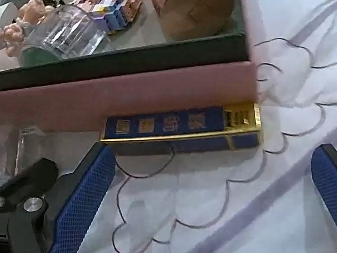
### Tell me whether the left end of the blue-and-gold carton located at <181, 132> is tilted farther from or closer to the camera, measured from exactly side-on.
farther

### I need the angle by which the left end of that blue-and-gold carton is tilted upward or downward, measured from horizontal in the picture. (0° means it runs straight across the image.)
down by 5°

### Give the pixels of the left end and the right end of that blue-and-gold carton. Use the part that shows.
<101, 138> and <261, 123>

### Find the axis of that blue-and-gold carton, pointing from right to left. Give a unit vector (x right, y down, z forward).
x=-0.95, y=0.10, z=0.29

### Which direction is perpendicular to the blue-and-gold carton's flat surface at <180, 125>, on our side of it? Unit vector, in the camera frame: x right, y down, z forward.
x=-0.30, y=-0.35, z=-0.89

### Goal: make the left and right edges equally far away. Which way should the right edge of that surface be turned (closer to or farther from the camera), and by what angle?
turn it farther from the camera by 17°

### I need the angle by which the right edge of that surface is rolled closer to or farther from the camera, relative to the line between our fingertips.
closer by 10°

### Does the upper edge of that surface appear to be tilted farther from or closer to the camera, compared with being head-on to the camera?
farther

